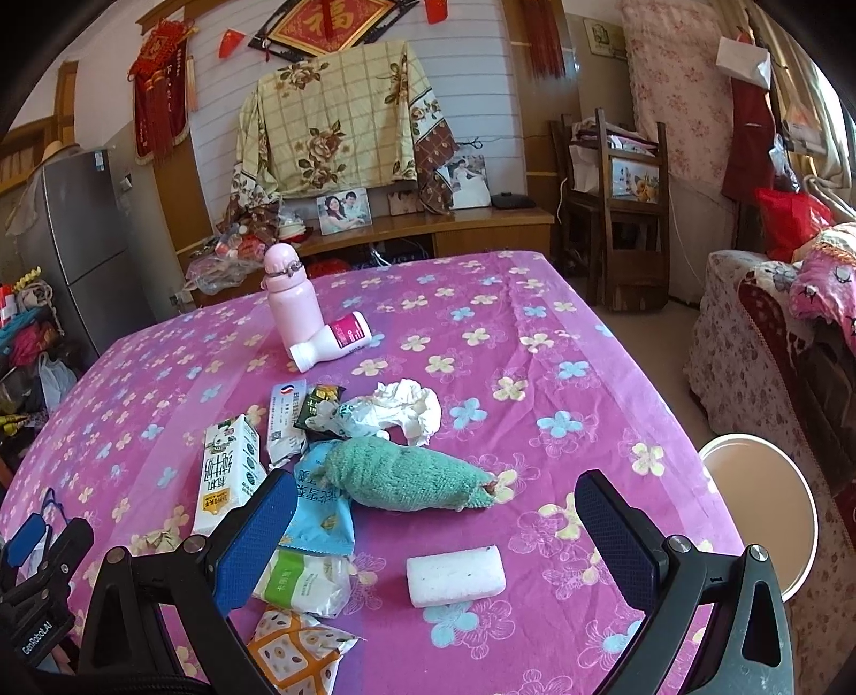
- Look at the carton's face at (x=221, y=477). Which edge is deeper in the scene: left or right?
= Left.
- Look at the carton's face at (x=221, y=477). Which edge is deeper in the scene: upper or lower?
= Upper.
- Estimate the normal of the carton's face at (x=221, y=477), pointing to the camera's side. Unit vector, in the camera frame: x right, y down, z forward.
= x=-0.13, y=-0.83, z=-0.54
